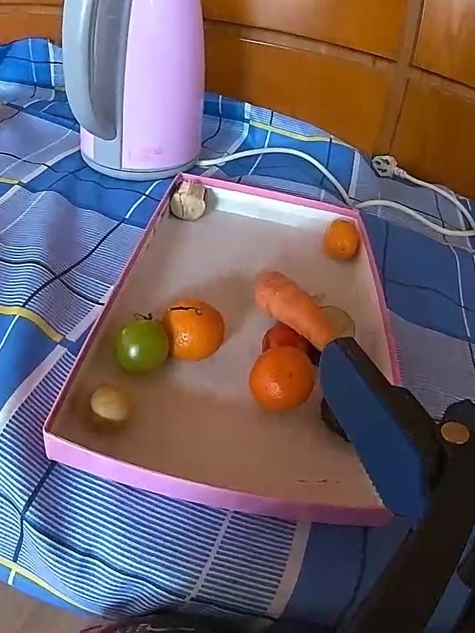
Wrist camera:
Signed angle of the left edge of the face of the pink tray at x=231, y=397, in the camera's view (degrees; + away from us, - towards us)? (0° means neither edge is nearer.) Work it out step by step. Normal (right, down, forward): (0.22, -0.70, -0.68)
Result: -16
